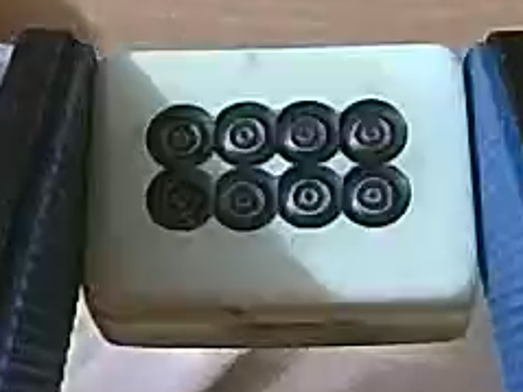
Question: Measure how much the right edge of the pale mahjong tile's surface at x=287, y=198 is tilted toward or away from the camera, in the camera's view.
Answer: toward by 3 degrees

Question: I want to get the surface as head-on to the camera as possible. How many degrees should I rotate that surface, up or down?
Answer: turn it down by 13 degrees

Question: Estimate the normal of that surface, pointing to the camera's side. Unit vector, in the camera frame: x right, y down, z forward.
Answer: [-0.06, -0.22, -0.97]

